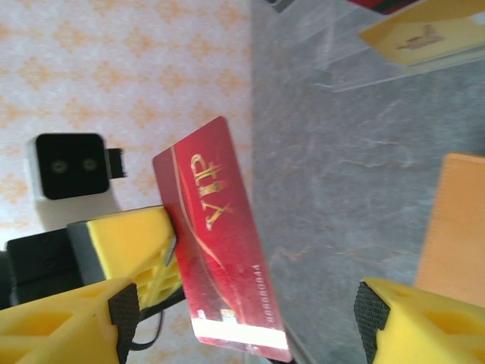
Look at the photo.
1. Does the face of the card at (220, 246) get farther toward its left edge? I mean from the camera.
yes
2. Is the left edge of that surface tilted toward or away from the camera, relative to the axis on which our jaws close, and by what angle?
43° away from the camera
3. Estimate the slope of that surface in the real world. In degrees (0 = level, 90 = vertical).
29°
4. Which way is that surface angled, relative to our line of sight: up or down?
down
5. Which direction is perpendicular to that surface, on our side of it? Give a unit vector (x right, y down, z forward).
(-0.69, 0.16, -0.71)
